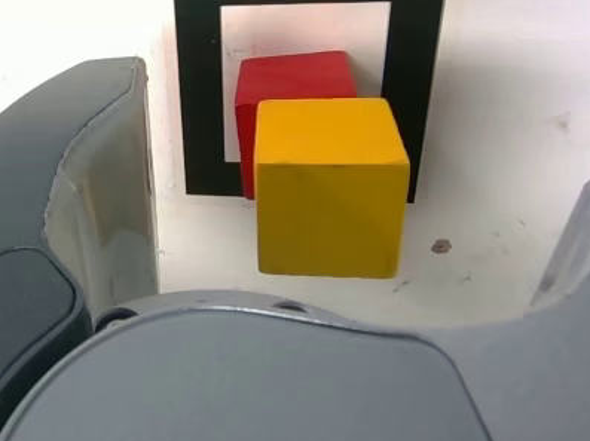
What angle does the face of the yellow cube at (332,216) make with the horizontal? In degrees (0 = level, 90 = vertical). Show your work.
Normal (right, down, forward): x=0.03, y=0.58, z=-0.82
Up: x=0.01, y=0.60, z=-0.80
Result: 2 degrees
